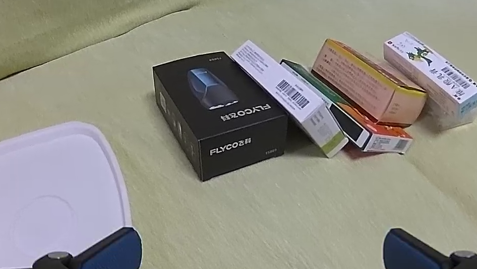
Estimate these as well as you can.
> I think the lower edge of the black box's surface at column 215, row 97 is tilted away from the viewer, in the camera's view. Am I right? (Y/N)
N
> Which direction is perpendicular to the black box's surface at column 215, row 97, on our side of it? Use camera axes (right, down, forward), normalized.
(-0.01, -0.76, -0.65)
